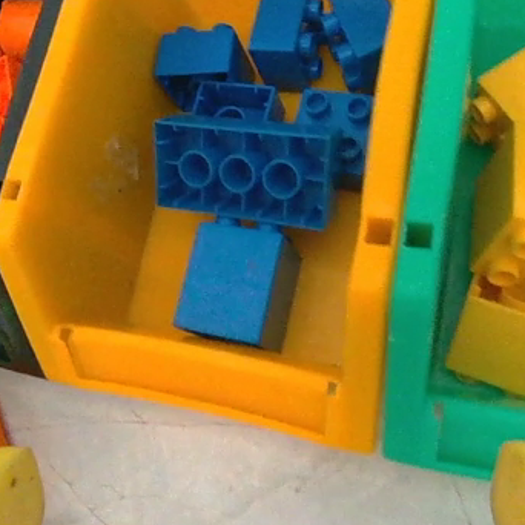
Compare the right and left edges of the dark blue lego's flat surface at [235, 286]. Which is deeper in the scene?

Left.

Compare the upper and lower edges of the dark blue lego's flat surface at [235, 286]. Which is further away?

Upper.

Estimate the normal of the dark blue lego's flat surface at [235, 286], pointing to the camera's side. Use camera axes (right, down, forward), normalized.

(-0.26, -0.25, -0.93)

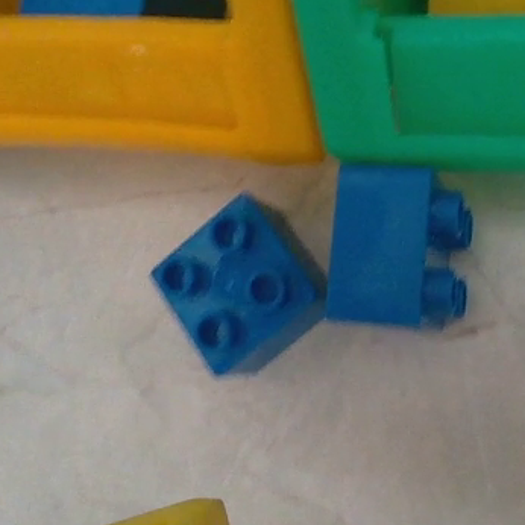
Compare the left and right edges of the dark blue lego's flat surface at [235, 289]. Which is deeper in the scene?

Left.

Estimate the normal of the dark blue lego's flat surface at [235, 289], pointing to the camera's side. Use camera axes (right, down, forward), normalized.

(-0.44, -0.11, -0.89)

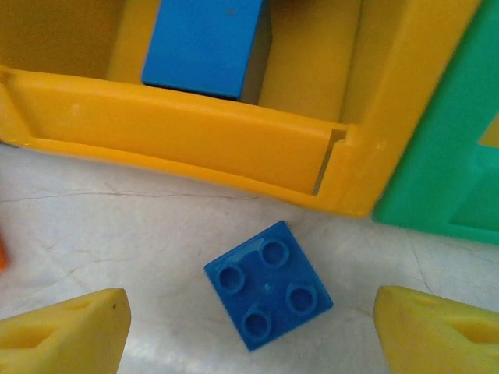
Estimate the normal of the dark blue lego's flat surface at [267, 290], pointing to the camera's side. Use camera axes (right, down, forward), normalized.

(-0.15, -0.14, -0.98)

